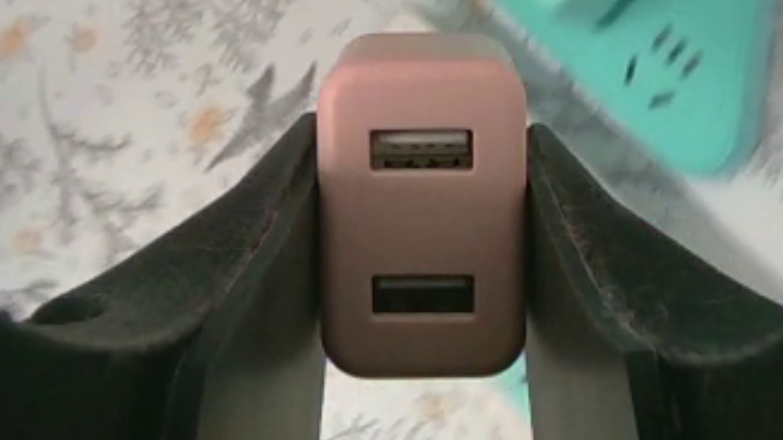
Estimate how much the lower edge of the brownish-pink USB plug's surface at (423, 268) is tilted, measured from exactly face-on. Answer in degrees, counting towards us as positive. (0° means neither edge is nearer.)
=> -18
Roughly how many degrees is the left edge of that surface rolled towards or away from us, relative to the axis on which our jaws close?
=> 1° towards
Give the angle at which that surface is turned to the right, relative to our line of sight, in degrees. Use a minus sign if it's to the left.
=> 0
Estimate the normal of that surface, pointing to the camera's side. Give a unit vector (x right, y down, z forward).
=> x=-0.04, y=0.26, z=-0.96
